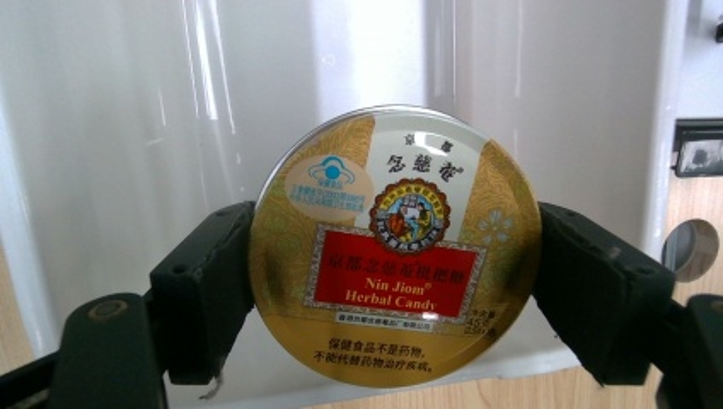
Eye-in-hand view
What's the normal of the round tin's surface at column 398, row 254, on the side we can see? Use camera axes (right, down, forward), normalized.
(0.09, 0.26, -0.96)
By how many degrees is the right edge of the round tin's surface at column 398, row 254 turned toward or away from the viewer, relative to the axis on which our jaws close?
5° away
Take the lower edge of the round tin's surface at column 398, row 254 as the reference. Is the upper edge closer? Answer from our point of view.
Yep
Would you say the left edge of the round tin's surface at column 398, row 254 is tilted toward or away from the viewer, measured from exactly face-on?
Toward
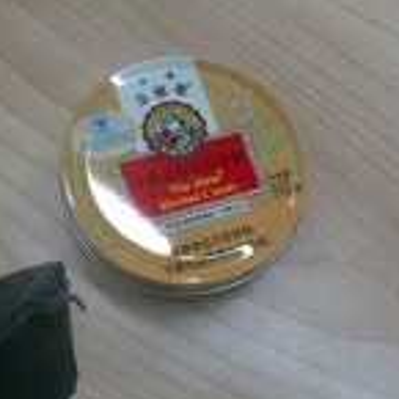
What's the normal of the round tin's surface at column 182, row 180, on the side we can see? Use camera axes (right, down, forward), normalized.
(0.07, -0.36, -0.93)
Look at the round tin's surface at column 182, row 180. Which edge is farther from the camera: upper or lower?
Upper
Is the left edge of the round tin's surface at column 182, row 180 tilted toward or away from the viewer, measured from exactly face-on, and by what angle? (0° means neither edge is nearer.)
3° toward
